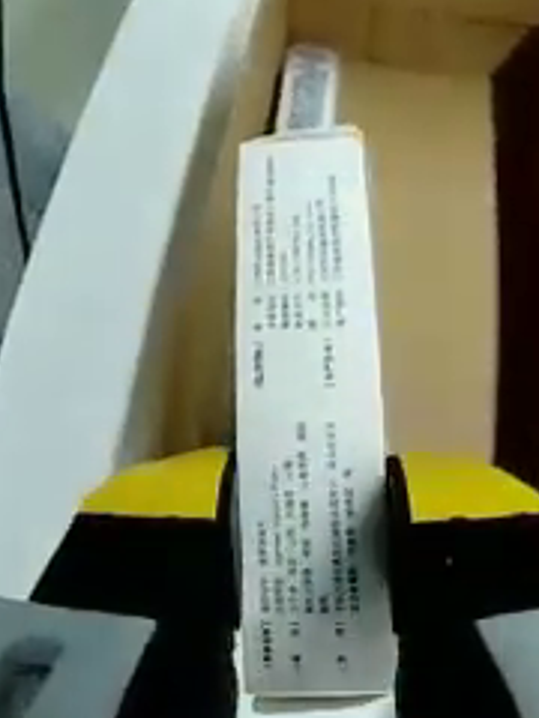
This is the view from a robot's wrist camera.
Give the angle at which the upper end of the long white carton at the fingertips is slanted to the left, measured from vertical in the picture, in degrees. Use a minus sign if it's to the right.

1

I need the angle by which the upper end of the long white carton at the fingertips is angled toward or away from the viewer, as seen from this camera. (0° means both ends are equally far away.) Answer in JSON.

{"direction": "away", "degrees": 11}

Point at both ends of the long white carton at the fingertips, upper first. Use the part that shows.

x=305, y=130 and x=314, y=697

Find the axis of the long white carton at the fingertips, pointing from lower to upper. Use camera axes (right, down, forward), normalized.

(0.01, -0.97, 0.25)

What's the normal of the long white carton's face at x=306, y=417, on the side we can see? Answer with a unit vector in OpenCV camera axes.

(-0.14, -0.24, -0.96)

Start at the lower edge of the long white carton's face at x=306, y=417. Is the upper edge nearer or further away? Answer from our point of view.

Further away

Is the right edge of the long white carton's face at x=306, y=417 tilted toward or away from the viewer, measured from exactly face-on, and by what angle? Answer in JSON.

{"direction": "toward", "degrees": 5}

